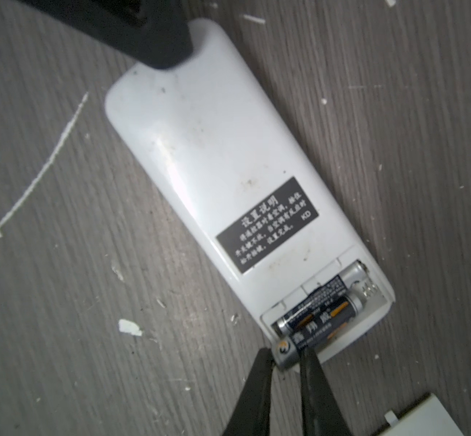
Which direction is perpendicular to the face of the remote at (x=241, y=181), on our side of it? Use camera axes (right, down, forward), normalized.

x=-0.14, y=0.10, z=-0.99

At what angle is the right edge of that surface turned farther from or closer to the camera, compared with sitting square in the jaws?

4° farther

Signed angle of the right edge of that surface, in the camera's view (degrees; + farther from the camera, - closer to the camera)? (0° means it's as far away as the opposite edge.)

-7

